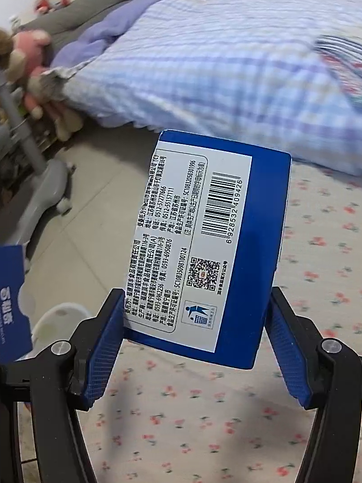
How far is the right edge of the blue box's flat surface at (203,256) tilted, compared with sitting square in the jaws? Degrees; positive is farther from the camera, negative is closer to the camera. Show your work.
Normal (right, down, forward): [-0.18, -0.02, -0.98]
Line between the fingertips: [1.00, 0.00, -0.05]
Result: -8

